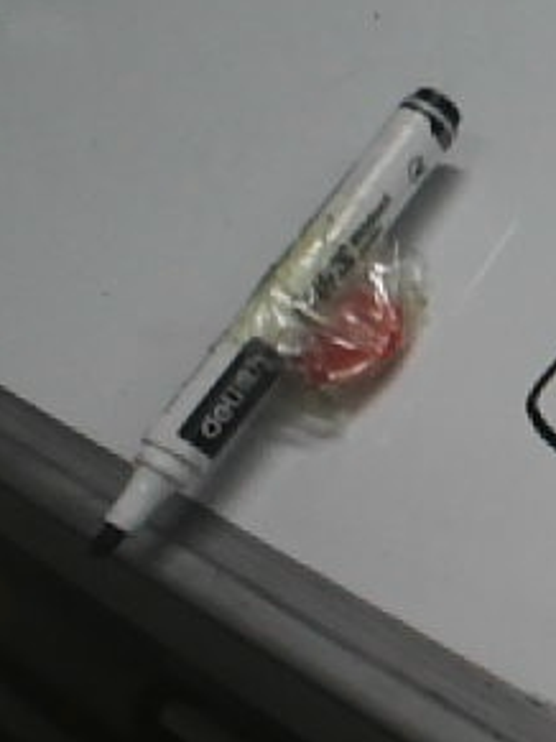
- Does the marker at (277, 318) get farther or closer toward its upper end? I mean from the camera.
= farther
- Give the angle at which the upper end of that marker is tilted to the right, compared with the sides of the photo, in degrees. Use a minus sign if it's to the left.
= 37
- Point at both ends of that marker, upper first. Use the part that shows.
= (445, 96) and (98, 553)
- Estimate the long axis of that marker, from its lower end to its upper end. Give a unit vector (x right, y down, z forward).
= x=0.55, y=-0.80, z=0.25
